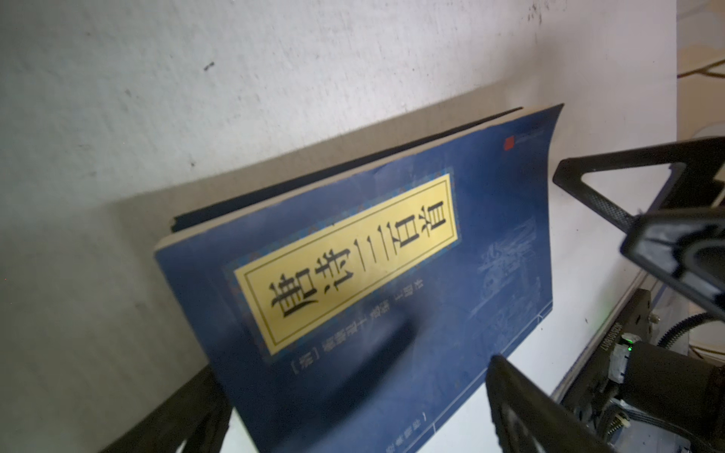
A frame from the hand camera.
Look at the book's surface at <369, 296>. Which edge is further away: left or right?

Right.

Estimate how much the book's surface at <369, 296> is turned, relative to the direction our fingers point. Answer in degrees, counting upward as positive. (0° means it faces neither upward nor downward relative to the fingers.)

17

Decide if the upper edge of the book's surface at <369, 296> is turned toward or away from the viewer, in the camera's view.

Toward.

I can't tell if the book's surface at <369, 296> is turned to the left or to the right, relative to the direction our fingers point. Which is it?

Right.

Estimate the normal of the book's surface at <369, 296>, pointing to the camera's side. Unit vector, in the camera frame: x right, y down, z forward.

[0.49, 0.14, -0.86]

